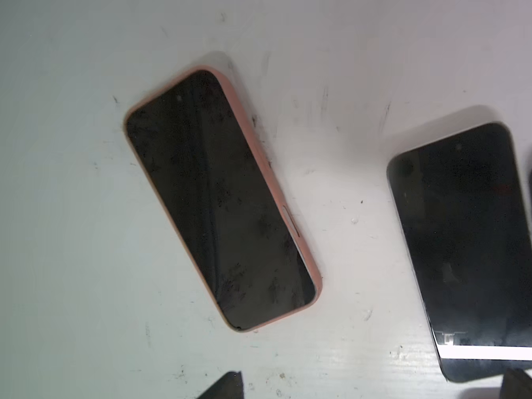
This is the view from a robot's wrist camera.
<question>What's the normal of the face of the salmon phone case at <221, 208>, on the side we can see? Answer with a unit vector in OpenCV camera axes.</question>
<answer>[-0.46, 0.11, -0.88]</answer>
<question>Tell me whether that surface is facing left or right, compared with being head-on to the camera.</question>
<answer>left</answer>
